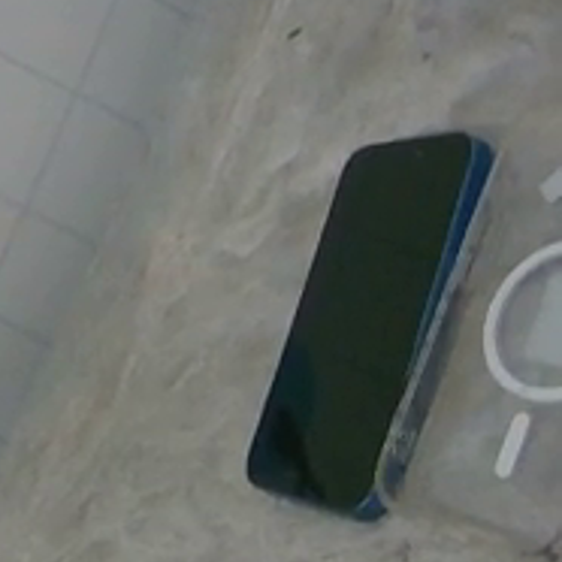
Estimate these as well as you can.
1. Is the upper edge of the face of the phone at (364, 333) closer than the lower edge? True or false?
false
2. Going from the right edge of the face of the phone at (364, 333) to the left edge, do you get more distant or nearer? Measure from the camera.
more distant
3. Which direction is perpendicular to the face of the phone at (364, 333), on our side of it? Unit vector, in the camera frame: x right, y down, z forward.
(-0.76, -0.40, -0.51)
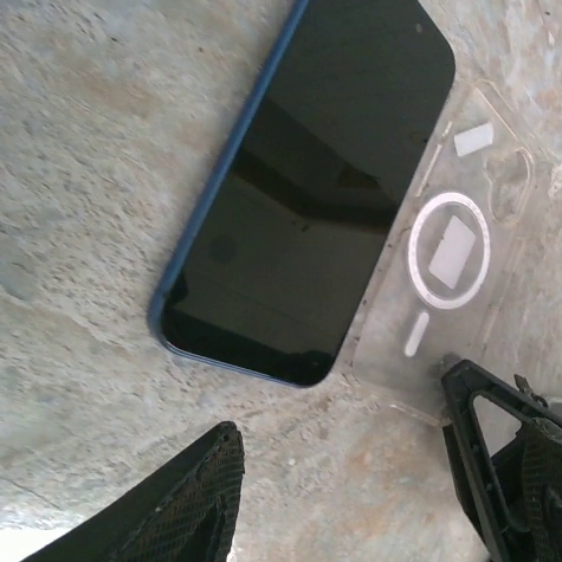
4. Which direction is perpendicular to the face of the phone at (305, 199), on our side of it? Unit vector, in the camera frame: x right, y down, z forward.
(0.54, 0.18, -0.82)
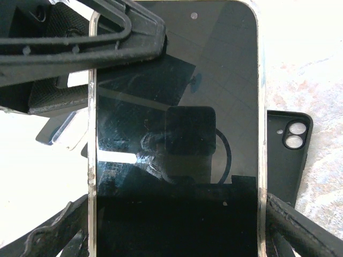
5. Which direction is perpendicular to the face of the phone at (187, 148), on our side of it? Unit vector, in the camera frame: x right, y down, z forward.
(-0.05, -0.05, -1.00)
